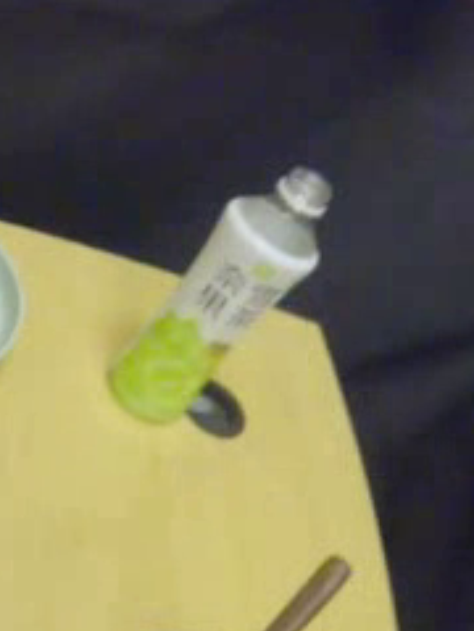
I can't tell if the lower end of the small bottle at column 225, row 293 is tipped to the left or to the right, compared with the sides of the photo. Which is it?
left

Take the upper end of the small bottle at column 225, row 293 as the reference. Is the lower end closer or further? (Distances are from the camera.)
further

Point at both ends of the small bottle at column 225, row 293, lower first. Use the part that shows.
column 126, row 411 and column 317, row 173

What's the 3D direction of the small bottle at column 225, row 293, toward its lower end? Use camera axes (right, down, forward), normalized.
x=-0.53, y=0.69, z=0.48

